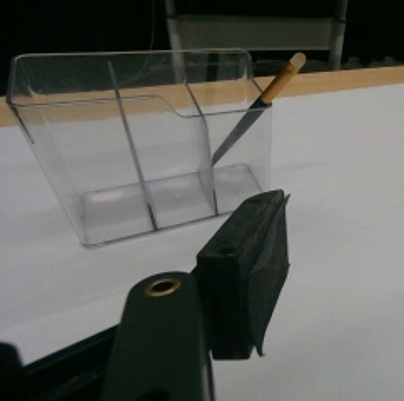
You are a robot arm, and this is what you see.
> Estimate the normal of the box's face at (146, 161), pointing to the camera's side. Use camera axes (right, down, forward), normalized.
(0.21, 0.66, -0.73)
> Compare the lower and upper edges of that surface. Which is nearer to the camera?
Upper.
